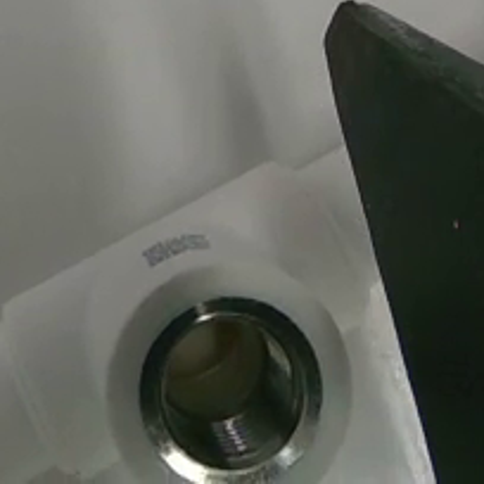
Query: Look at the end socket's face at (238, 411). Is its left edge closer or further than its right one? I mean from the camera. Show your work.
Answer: Normal (right, down, forward): [0.19, 0.00, -0.98]
Result: Closer.
